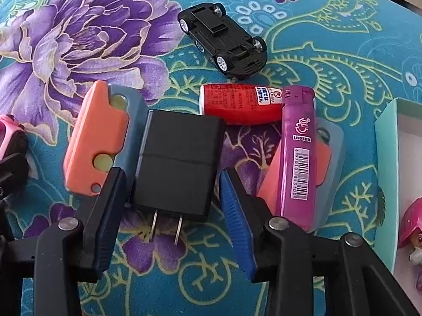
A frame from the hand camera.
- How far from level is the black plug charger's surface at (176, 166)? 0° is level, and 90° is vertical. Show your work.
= Normal (right, down, forward): (0.02, -0.23, -0.97)
Up: (0.07, -0.39, -0.92)
Result: 10 degrees.
